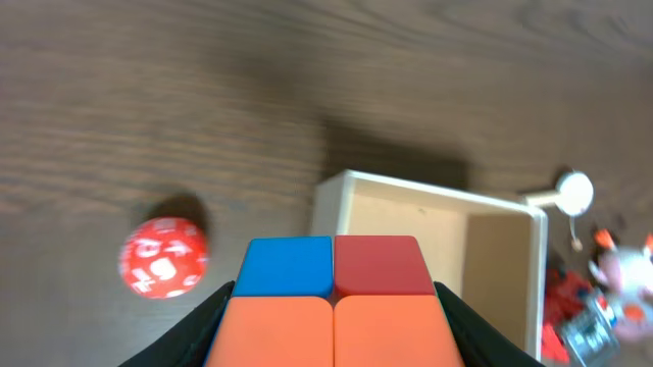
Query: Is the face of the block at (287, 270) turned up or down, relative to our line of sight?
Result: up
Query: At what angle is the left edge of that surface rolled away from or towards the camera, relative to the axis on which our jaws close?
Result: away by 2 degrees
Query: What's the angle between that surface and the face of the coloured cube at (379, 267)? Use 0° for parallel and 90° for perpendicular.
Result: 3 degrees
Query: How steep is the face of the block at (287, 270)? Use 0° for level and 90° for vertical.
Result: 55 degrees
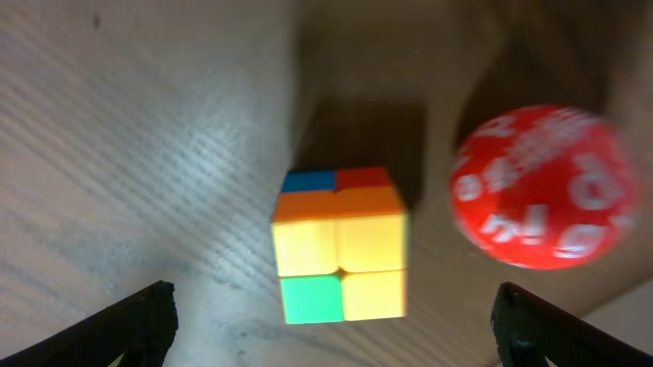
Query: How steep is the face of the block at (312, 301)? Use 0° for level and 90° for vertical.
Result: 2 degrees
